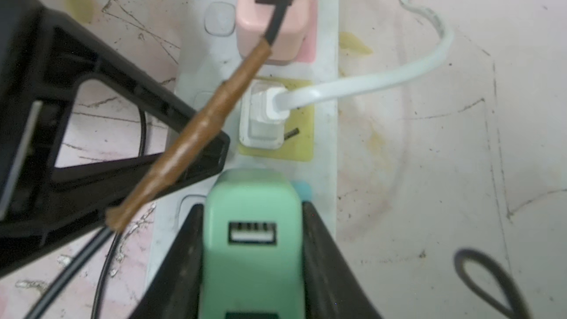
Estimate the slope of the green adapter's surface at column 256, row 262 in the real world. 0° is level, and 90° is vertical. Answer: 2°
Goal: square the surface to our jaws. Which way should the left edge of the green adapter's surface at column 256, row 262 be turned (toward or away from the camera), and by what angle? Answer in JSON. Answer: {"turn": "away", "degrees": 2}
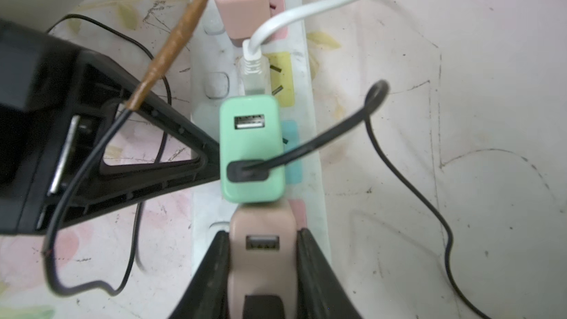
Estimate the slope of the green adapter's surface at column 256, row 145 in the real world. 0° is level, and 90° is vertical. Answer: 6°
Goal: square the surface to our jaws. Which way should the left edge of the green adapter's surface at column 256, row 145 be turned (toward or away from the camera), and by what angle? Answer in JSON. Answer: {"turn": "toward", "degrees": 5}
